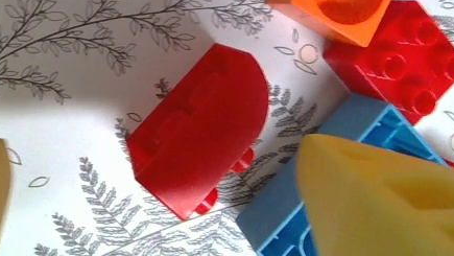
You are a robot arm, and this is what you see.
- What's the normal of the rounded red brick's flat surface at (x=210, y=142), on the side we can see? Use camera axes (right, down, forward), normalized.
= (0.23, 0.19, -0.96)
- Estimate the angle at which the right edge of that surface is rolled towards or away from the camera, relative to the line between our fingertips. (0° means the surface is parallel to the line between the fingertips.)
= Away by 3°
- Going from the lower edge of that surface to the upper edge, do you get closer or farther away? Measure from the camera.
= Closer
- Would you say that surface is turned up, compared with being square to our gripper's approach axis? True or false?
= True
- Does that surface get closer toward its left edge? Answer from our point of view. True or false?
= True
